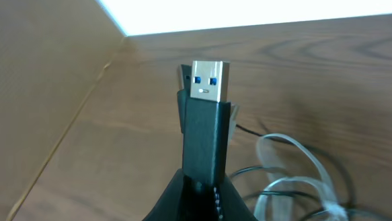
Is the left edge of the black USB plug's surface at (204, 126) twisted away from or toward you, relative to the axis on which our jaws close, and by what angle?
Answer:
away from me by 24 deg
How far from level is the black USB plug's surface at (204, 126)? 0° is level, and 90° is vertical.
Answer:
29 deg
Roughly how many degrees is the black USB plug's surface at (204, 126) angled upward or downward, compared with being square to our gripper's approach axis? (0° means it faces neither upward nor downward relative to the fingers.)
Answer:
upward by 29 deg
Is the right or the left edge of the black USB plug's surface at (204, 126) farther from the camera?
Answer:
the left edge
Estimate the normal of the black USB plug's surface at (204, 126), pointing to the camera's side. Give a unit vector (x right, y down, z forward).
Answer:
[-0.42, -0.03, -0.91]
